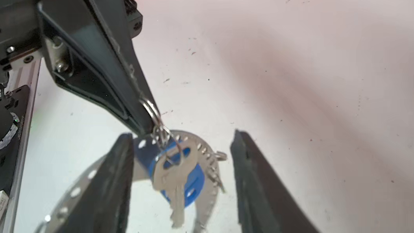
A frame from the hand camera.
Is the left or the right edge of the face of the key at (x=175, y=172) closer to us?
Left.
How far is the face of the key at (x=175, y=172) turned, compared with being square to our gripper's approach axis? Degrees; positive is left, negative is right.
-25
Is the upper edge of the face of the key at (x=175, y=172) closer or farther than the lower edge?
Closer.
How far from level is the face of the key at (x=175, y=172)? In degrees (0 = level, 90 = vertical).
73°.
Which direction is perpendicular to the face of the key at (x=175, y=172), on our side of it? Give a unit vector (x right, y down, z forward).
[0.49, 0.39, -0.78]
